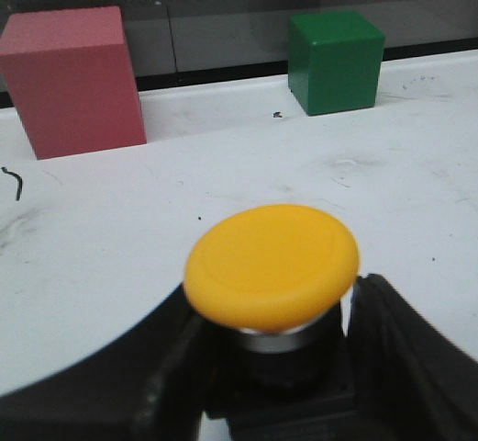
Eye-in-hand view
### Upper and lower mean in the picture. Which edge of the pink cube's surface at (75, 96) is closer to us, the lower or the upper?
upper

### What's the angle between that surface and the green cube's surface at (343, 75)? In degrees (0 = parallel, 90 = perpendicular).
2°

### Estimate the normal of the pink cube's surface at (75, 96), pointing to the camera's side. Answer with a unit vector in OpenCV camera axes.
[0.20, 0.66, -0.72]

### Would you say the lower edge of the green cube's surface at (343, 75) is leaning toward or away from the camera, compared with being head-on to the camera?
away

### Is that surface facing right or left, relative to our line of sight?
right

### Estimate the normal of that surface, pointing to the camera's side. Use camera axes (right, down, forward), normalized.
[0.17, 0.65, -0.74]

